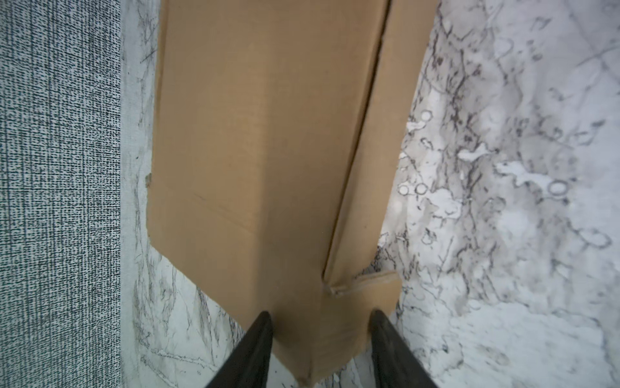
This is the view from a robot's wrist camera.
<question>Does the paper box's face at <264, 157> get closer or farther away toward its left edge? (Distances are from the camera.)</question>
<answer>Farther away</answer>
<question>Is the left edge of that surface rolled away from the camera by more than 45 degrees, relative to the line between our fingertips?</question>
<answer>No</answer>
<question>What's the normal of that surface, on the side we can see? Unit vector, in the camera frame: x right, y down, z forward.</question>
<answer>[-0.58, 0.02, -0.82]</answer>
